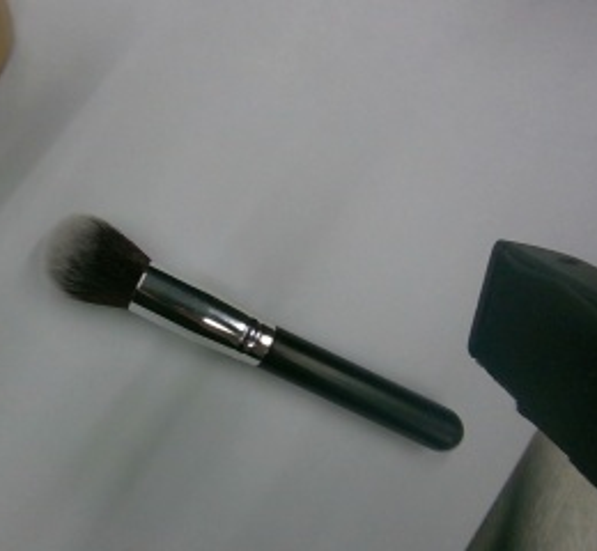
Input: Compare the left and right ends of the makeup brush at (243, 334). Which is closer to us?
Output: the left end
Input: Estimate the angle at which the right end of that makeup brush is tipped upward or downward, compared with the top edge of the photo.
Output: downward by 26 degrees
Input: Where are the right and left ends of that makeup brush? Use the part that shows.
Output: (460, 439) and (49, 240)
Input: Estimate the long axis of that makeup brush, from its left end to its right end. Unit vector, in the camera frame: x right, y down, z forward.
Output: (0.86, 0.44, 0.25)
